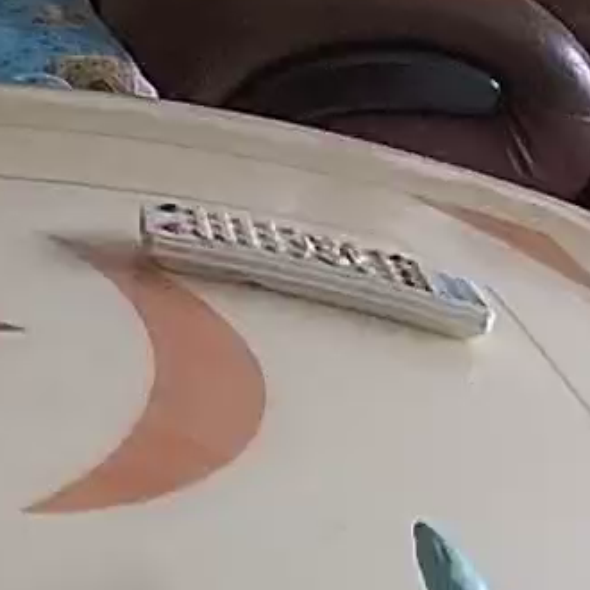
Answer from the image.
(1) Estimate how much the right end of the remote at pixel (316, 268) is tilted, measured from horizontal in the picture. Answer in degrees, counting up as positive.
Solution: -14
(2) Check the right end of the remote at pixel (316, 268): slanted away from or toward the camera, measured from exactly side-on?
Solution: away
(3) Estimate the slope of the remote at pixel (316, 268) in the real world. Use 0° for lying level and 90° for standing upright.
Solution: 0°
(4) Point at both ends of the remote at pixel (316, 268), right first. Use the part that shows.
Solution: (492, 320) and (138, 229)
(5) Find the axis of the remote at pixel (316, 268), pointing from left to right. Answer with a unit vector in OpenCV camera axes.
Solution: (0.96, 0.20, 0.20)
